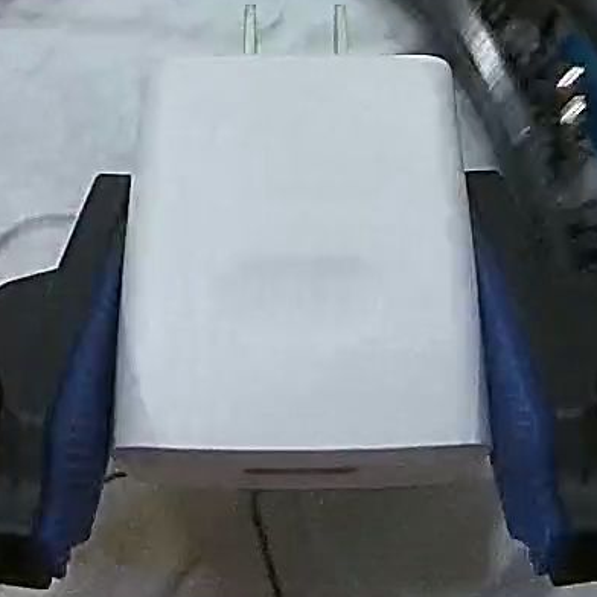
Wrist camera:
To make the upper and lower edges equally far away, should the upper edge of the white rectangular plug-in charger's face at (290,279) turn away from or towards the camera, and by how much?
turn it 24° towards the camera

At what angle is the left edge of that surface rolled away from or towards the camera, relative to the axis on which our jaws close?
0°

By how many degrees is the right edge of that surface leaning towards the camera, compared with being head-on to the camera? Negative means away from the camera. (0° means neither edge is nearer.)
-1

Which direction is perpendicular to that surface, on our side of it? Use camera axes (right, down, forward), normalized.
x=0.03, y=-0.40, z=-0.92

